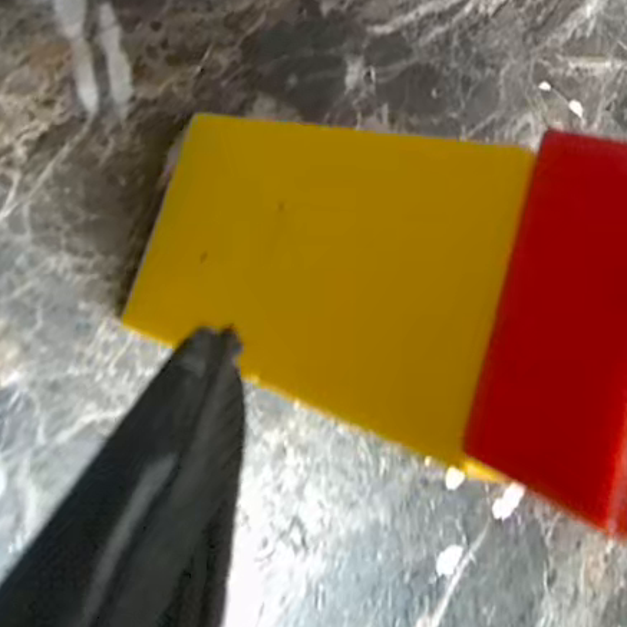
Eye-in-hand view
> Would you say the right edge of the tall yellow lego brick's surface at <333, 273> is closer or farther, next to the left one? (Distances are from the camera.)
closer
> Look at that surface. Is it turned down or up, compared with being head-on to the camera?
up
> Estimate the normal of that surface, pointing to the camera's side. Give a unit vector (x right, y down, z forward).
(-0.76, -0.21, -0.62)
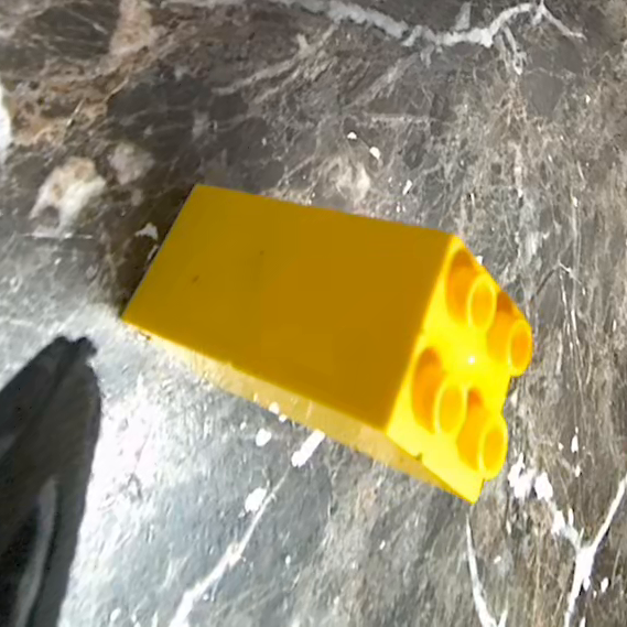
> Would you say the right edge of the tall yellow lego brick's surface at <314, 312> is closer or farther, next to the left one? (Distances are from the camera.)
closer
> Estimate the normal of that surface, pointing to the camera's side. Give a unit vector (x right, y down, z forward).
(-0.58, -0.35, -0.74)
